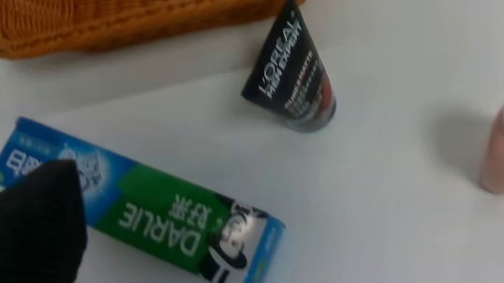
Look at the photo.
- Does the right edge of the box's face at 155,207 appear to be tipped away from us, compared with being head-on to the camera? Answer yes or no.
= No.
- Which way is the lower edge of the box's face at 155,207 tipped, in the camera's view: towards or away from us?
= Towards.
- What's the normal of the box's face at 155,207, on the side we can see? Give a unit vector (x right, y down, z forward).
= [-0.29, -0.26, -0.92]
